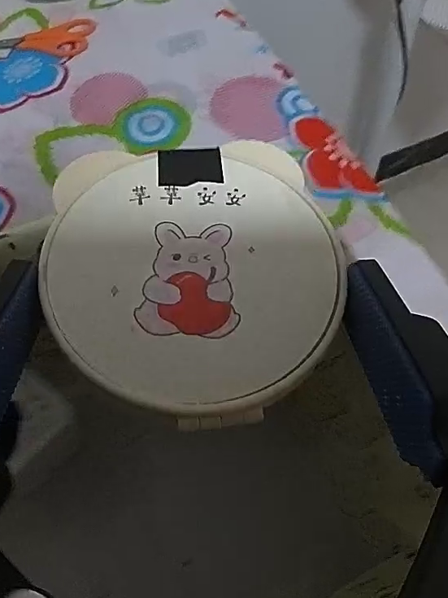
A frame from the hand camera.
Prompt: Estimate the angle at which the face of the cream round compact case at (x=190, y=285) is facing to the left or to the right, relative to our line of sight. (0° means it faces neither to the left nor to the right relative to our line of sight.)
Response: 1 deg right.

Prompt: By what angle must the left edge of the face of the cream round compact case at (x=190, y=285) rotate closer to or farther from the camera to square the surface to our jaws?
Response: Turn it 1 deg farther from the camera.

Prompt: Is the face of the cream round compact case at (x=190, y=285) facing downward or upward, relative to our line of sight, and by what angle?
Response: 32 deg up.

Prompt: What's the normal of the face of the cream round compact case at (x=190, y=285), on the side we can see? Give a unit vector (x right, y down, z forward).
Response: x=0.07, y=-0.51, z=-0.86

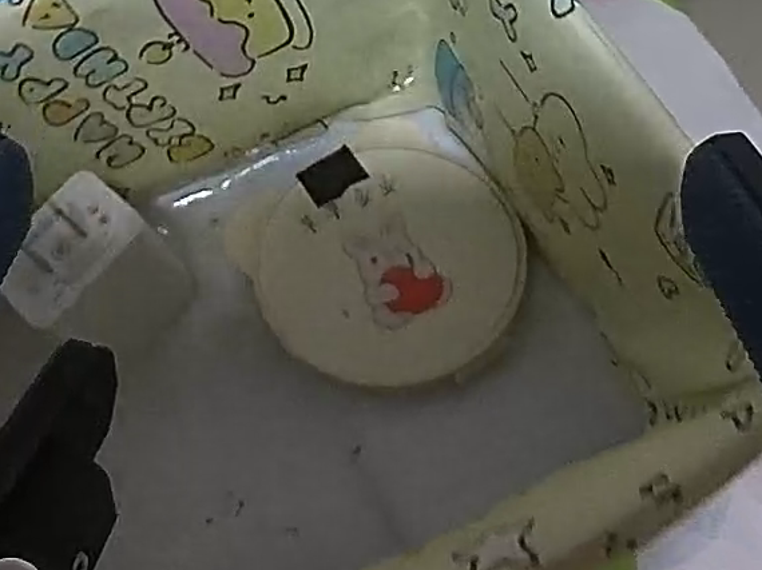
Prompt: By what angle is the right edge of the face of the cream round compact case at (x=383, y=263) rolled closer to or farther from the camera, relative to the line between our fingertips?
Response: 6 deg closer.

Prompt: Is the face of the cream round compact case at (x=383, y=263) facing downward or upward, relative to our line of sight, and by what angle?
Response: 22 deg up.

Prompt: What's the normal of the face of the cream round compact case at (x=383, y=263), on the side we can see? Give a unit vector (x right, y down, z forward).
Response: x=-0.08, y=-0.35, z=-0.93

